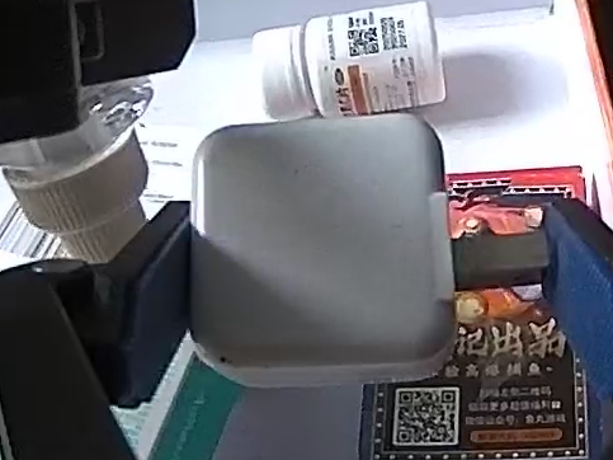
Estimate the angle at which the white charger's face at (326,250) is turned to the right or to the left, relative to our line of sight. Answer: Left by 5°.
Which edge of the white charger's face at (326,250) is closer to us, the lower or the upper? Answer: Lower.
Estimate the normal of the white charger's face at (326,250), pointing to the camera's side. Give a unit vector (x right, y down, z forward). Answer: (-0.11, -0.25, -0.96)
